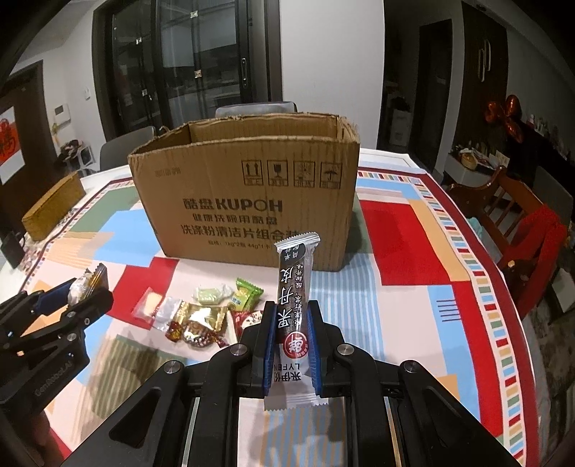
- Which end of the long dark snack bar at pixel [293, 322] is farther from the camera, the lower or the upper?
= Upper.
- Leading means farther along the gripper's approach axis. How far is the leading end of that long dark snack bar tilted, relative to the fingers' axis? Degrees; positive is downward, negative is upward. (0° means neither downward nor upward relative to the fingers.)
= -36
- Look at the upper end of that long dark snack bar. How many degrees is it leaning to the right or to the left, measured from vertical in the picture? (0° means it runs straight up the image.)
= 1° right.
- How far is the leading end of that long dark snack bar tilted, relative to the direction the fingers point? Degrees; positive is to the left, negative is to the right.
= -2
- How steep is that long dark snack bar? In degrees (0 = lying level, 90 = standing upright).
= 8°.
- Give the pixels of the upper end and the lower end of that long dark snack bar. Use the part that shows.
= [295, 232] and [291, 411]
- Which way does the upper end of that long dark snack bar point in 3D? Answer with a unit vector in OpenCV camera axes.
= [0.03, -0.74, 0.67]
